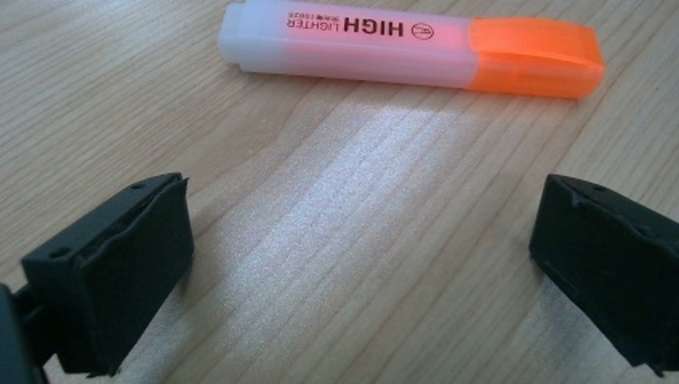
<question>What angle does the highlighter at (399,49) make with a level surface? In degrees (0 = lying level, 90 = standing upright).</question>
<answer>0°</answer>
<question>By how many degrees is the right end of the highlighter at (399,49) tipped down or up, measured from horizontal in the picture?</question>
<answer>Down by 4°</answer>
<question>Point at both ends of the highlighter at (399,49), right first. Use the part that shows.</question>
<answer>(607,63) and (218,38)</answer>
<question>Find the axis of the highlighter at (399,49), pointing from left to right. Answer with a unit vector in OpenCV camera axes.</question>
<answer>[1.00, 0.06, 0.00]</answer>
